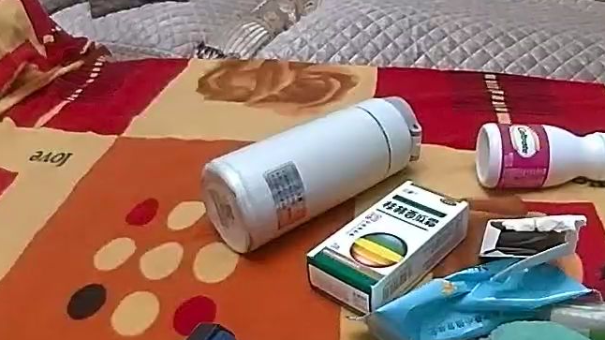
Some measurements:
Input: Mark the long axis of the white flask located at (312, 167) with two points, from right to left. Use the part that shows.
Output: (416, 119) and (208, 217)
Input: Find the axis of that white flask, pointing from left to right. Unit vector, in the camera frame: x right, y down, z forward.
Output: (0.78, -0.36, 0.51)
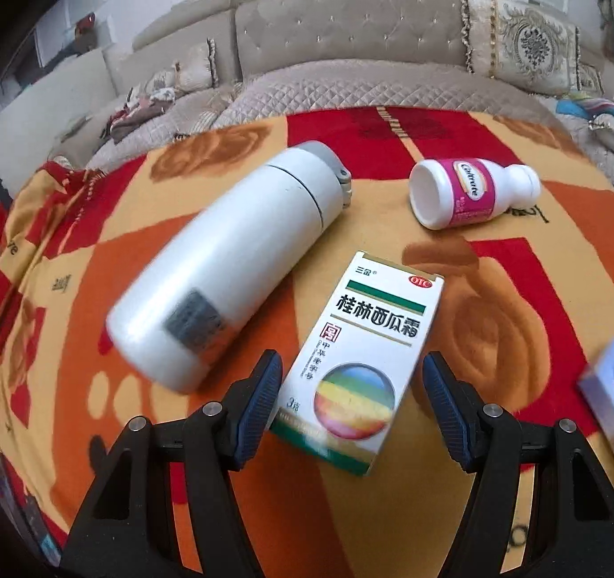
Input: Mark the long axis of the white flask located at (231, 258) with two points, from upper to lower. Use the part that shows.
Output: (340, 160) and (139, 371)
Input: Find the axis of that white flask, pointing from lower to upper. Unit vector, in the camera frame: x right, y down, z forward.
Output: (0.59, -0.73, 0.34)
